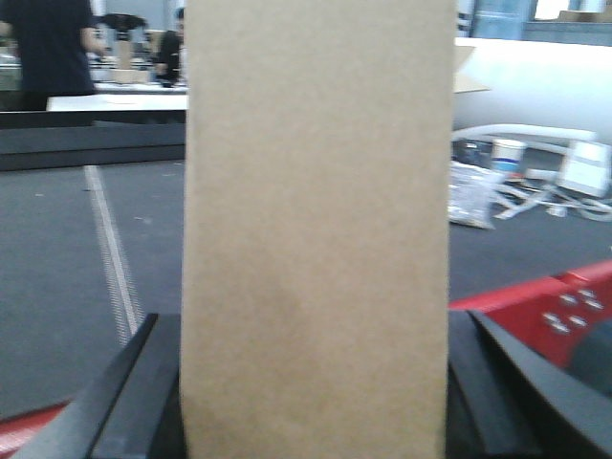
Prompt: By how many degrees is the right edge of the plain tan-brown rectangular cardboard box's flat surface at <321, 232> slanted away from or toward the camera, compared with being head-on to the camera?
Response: away by 6°

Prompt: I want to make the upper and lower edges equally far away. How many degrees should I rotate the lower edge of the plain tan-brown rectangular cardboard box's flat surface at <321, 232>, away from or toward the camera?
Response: turn it toward the camera by 4°

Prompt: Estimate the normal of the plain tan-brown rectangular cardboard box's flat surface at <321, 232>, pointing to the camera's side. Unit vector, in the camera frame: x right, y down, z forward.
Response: [0.07, 0.07, -1.00]

